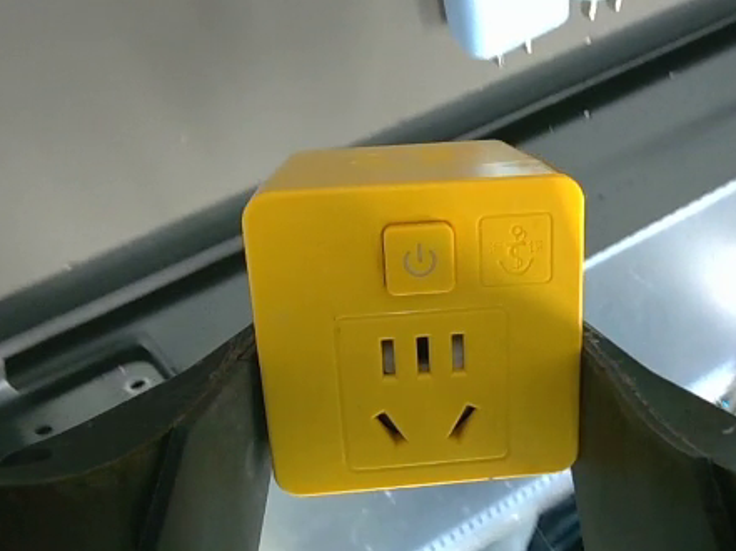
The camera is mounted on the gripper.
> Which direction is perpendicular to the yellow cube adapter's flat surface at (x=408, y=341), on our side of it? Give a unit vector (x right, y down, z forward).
x=0.02, y=0.25, z=-0.97
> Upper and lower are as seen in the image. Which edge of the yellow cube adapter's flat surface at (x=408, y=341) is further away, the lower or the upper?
the lower edge
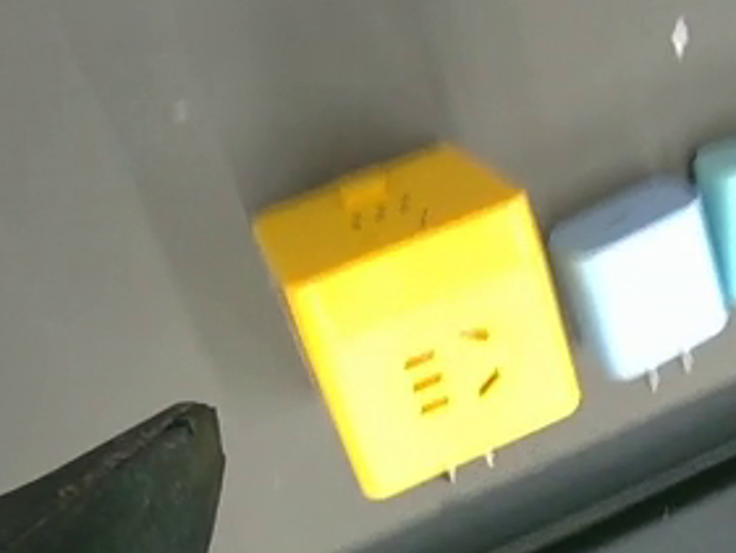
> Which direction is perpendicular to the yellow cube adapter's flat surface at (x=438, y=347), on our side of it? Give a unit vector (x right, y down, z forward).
x=0.24, y=0.29, z=-0.93
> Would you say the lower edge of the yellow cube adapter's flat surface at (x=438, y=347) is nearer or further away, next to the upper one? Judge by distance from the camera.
further away
